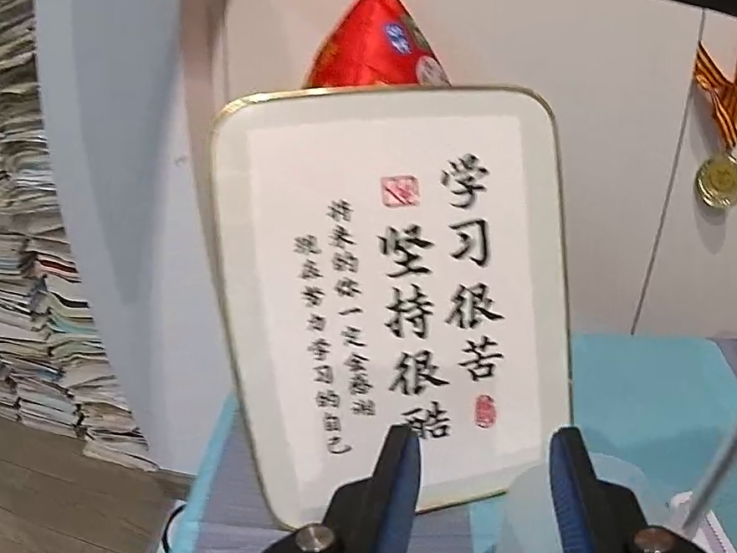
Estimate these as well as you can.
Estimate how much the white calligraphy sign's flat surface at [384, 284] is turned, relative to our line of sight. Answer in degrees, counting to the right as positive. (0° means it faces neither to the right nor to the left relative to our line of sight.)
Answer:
9
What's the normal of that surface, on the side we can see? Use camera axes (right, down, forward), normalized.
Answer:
(0.13, 0.08, -0.99)
